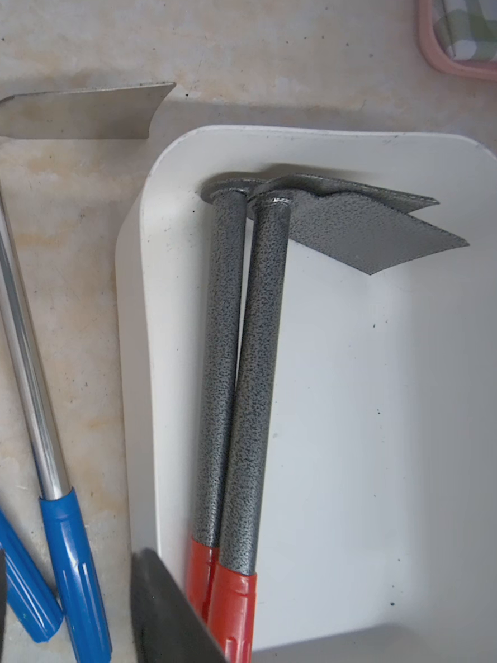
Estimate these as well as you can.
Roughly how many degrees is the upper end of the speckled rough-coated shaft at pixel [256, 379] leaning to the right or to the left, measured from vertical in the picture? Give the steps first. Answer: Ends: upper [276, 193]; lower [235, 571]
Result: 6° to the right
